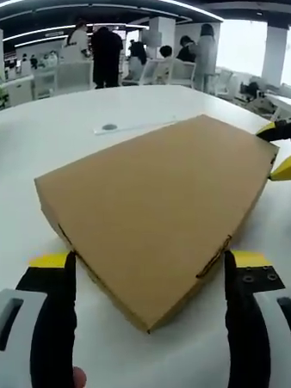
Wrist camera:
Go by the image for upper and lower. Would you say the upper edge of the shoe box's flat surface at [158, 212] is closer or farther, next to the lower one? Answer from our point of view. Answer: Farther.
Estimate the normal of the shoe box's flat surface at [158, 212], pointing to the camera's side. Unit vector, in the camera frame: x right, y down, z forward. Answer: (0.07, -0.70, -0.71)
